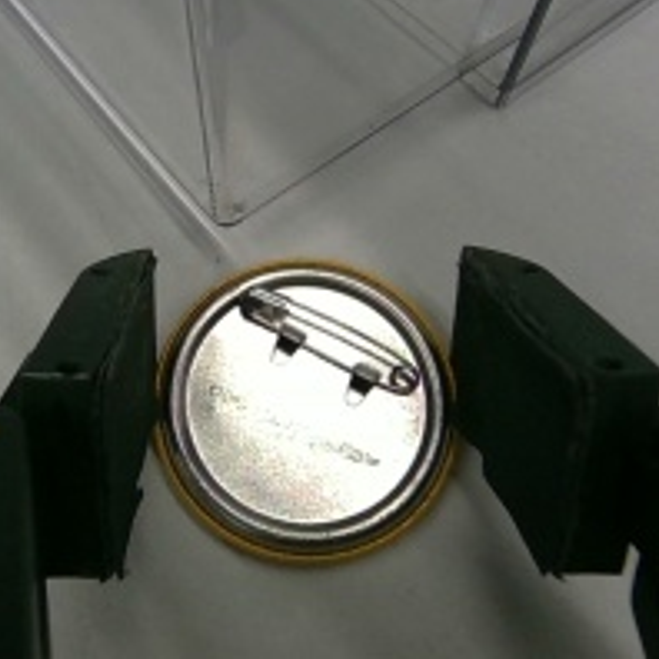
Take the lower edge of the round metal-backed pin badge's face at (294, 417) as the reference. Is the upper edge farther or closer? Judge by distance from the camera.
farther
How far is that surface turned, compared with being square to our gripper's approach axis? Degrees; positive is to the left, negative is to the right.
3
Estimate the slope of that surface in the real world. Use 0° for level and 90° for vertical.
2°
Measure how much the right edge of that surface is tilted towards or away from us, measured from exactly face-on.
away by 2°
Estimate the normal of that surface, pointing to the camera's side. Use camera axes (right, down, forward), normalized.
(0.08, -0.36, -0.93)
